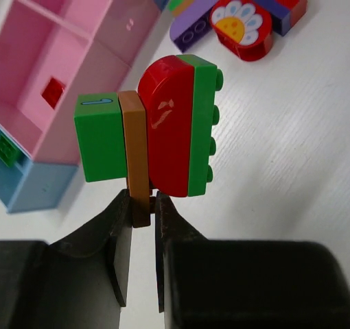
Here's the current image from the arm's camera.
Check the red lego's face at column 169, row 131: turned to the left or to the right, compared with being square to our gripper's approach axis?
To the right
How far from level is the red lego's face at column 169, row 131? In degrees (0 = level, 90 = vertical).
48°
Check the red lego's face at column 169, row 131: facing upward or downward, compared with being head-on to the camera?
Downward
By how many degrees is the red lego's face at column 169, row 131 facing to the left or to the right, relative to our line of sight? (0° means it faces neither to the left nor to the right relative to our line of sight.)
13° to the right
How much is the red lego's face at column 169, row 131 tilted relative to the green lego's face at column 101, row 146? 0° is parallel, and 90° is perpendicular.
2°
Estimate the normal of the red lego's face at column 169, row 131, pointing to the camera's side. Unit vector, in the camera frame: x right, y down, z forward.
[0.23, 0.47, -0.85]
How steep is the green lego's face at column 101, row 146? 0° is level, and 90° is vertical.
50°
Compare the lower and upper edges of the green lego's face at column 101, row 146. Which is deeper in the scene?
The lower edge
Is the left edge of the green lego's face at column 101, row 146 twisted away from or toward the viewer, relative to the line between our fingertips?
Toward the viewer
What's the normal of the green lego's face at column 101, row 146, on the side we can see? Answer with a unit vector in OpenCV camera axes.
[0.24, 0.50, -0.84]
